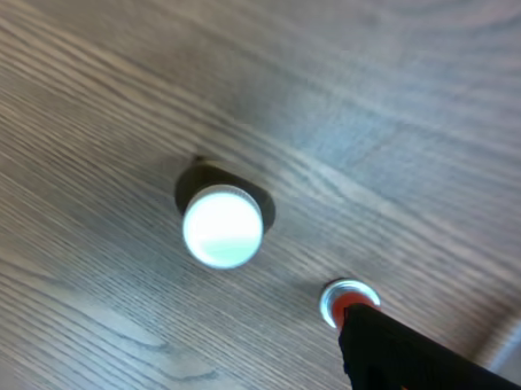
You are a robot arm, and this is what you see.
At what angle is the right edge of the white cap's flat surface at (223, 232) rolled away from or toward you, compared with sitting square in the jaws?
9° toward me
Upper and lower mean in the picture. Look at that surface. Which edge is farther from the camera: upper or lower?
The lower edge
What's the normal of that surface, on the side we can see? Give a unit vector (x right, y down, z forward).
[0.10, 0.15, -0.98]
